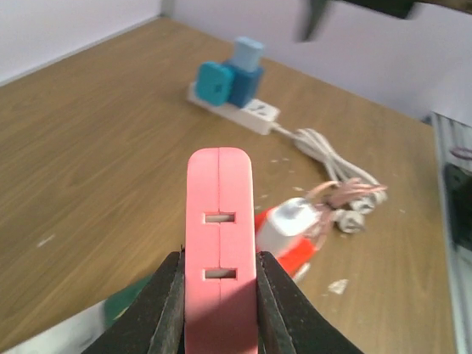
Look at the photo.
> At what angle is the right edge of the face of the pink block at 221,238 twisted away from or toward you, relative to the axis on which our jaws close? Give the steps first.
Normal (right, down, forward): x=0.02, y=-0.25, z=-0.97
Line between the fingertips: x=1.00, y=-0.02, z=0.04
Result: toward by 1°
